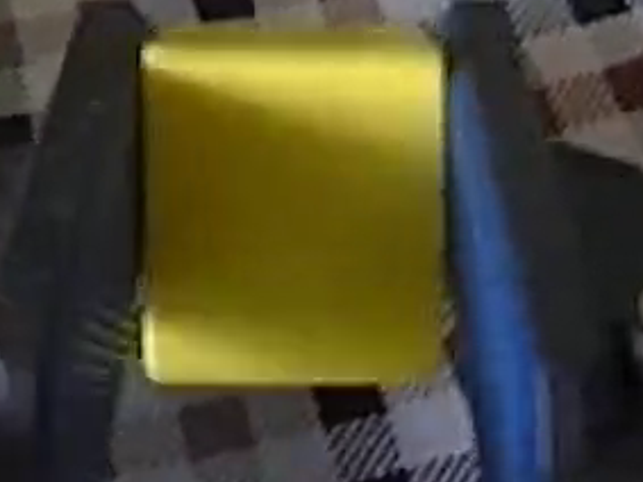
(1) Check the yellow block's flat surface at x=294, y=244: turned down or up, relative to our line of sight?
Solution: down
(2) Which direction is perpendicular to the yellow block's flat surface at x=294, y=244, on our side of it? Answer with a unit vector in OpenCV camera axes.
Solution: x=0.01, y=0.43, z=-0.90
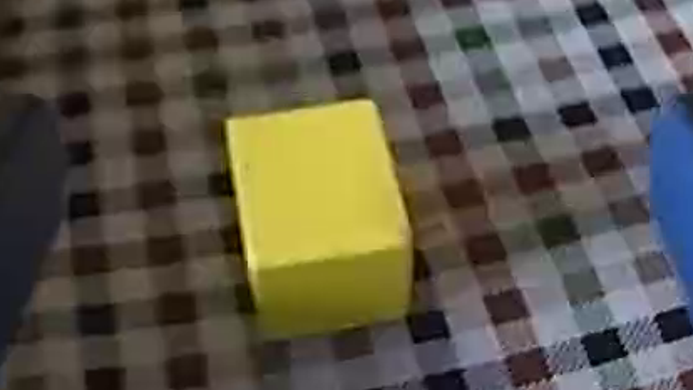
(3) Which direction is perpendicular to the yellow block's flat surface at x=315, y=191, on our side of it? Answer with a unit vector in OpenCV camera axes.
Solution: x=-0.02, y=-0.49, z=-0.87
